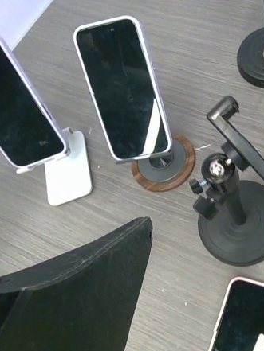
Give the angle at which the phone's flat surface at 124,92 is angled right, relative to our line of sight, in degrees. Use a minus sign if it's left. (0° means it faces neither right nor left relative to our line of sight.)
-21

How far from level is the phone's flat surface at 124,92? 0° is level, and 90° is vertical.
40 degrees.

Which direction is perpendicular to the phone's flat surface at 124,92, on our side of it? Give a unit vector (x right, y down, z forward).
[-0.34, 0.31, -0.89]

